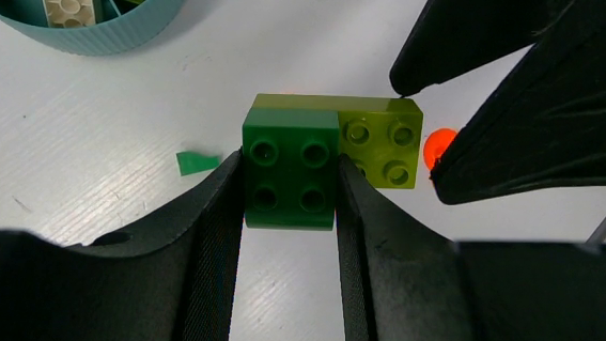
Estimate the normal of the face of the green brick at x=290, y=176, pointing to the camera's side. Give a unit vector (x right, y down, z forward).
(0.01, 0.38, -0.92)
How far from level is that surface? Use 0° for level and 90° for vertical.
23°.
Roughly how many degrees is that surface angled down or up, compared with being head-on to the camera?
Down by 23°.
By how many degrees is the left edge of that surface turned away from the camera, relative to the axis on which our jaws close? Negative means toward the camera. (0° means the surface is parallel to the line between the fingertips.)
-2
